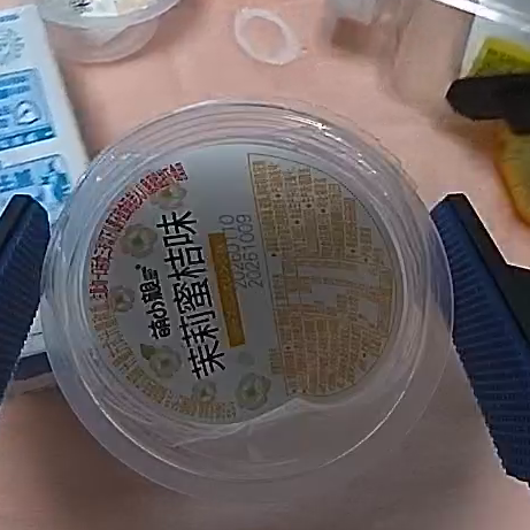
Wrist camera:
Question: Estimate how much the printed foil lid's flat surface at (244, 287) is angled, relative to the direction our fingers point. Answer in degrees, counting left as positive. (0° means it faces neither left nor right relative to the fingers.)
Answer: -1

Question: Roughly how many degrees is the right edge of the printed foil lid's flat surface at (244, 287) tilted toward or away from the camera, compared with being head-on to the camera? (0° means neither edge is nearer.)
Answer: 3° away

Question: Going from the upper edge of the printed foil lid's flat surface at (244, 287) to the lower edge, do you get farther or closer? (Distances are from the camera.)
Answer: farther

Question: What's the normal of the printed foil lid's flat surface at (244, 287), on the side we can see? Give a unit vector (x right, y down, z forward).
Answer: x=0.07, y=0.13, z=-0.99

